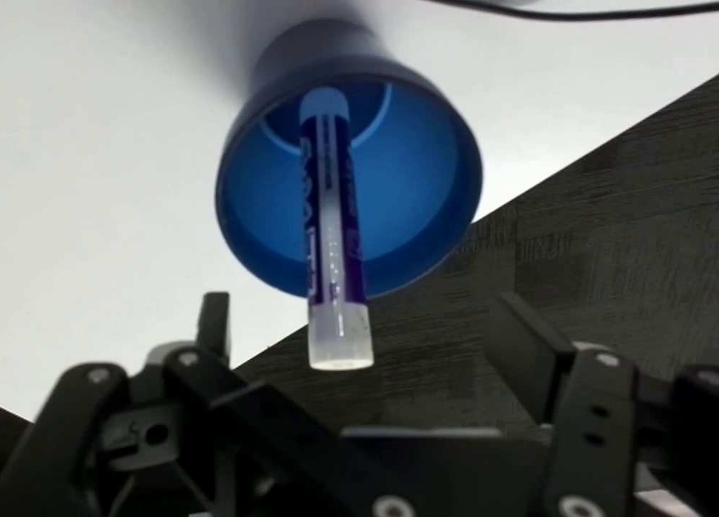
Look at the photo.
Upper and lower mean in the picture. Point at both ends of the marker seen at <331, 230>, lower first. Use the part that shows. <340, 369> and <322, 87>
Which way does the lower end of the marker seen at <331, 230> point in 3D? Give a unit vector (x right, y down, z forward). [0.08, 0.92, -0.37]
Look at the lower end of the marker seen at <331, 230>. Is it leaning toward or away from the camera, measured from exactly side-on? Toward
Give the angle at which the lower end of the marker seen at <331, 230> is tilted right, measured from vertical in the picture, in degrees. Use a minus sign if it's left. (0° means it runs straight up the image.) 4
